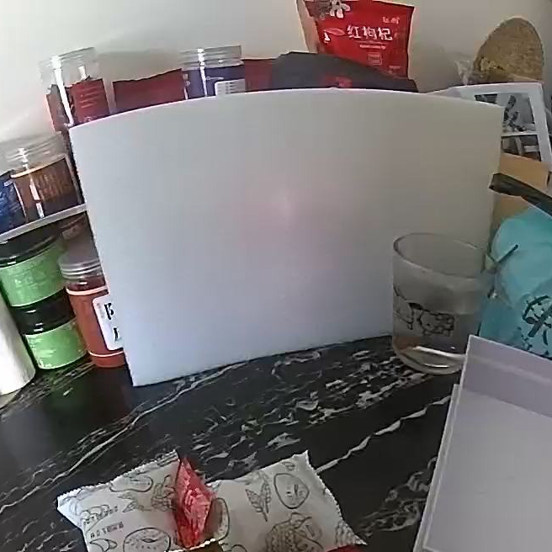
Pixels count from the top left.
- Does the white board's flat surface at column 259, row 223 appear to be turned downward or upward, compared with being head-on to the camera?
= down
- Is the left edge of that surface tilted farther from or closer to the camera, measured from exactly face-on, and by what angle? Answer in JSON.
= {"direction": "closer", "degrees": 13}
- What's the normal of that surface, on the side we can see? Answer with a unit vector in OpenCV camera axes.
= [0.25, 0.33, -0.91]
